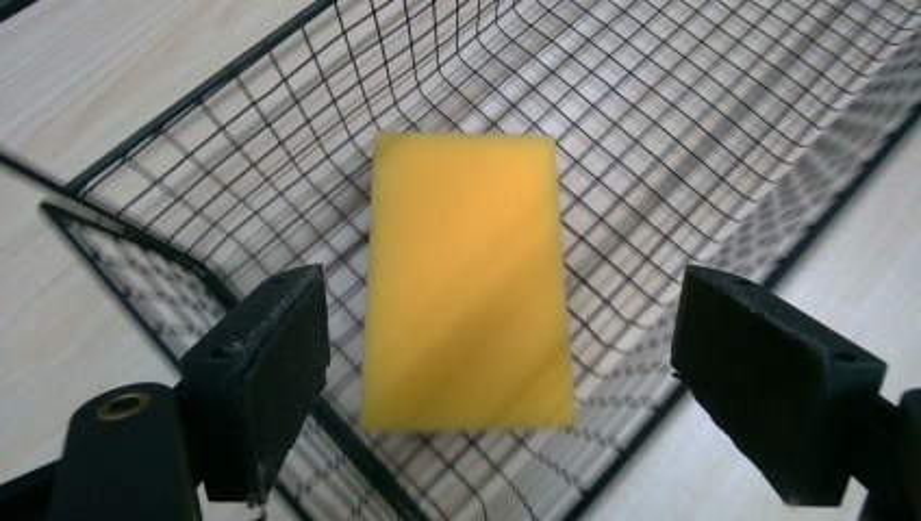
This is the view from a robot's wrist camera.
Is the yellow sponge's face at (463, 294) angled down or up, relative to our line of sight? up
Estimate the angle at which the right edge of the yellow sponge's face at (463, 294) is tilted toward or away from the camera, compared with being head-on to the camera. away by 1 deg
